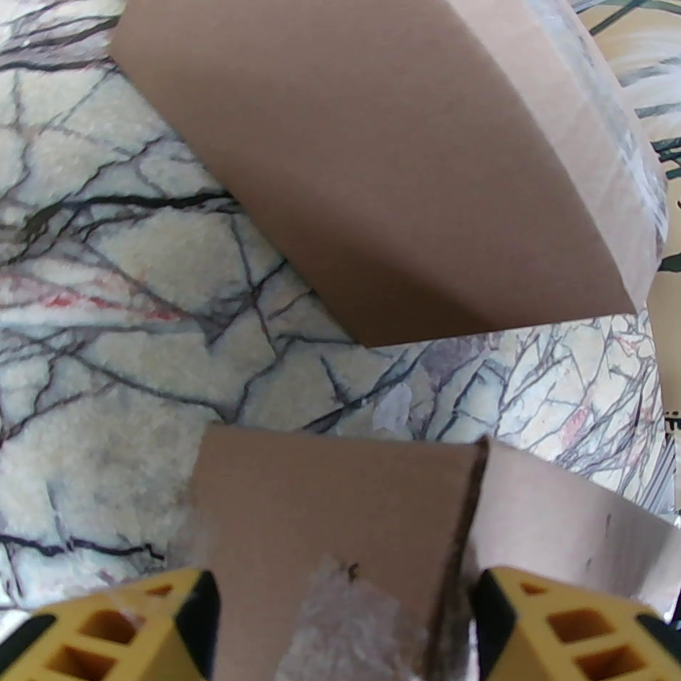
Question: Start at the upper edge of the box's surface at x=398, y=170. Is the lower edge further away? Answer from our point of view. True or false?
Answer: true

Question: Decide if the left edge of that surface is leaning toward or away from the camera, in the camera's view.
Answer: away

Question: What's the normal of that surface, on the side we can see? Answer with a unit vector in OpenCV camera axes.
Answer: (-0.54, 0.71, -0.46)

